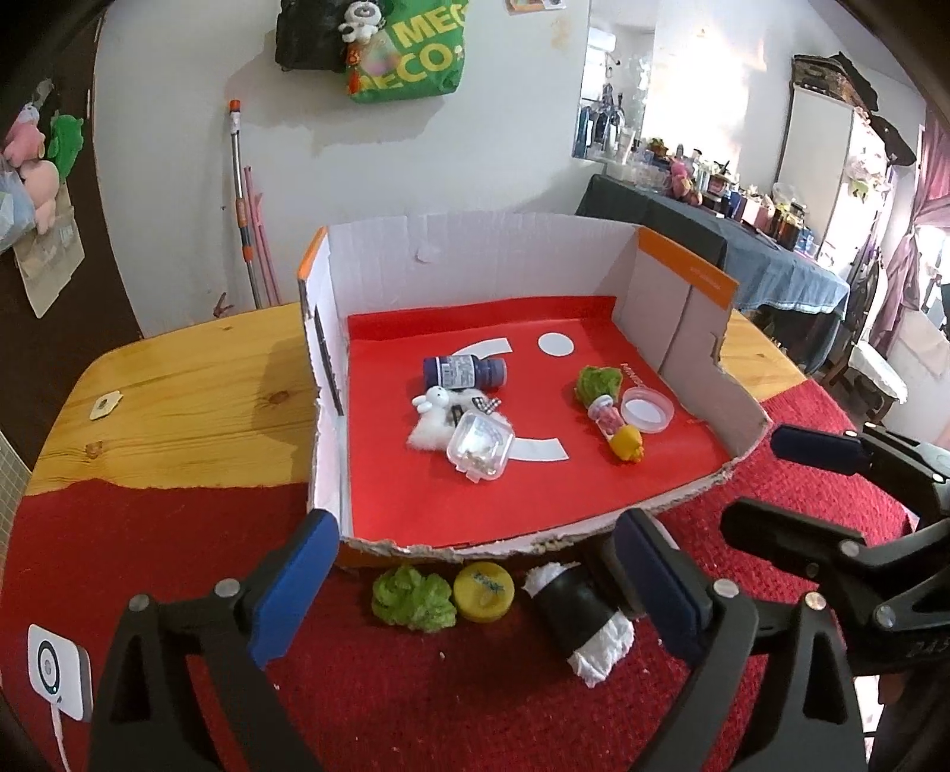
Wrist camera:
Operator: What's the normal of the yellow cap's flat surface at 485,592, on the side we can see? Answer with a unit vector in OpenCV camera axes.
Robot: (0.07, -0.74, -0.67)
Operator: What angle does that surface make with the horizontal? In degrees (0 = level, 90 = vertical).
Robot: 2 degrees.
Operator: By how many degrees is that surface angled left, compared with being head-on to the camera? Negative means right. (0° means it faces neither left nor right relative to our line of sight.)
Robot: -6
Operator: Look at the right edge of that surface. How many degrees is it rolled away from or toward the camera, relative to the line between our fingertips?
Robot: Away from the camera by 3 degrees.
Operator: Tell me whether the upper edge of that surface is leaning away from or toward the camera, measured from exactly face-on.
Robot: Away from the camera.
